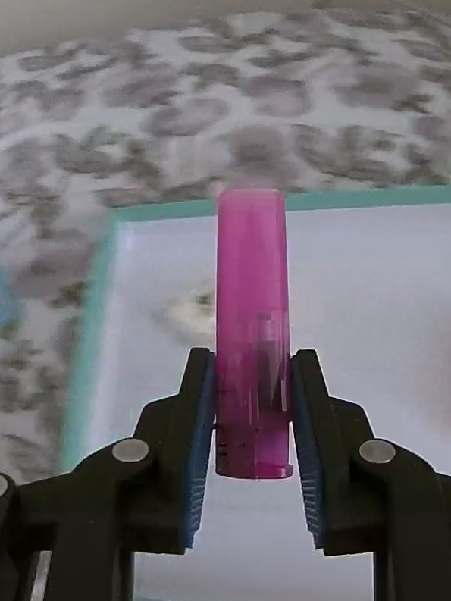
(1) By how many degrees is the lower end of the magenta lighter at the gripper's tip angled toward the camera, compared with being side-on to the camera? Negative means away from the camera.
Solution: 12
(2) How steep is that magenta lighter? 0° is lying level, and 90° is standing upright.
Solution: 9°.
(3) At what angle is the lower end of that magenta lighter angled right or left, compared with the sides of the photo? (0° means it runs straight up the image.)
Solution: 0°.
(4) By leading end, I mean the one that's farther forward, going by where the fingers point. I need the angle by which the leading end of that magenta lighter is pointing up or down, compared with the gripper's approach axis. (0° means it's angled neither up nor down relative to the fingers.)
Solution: Up by 53°.
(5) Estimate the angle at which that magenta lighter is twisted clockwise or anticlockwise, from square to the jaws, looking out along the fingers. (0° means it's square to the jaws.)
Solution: 0°.
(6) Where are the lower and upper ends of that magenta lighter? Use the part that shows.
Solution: [251, 480] and [251, 189]
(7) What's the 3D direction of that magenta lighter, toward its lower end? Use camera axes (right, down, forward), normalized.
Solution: x=-0.02, y=0.97, z=-0.26
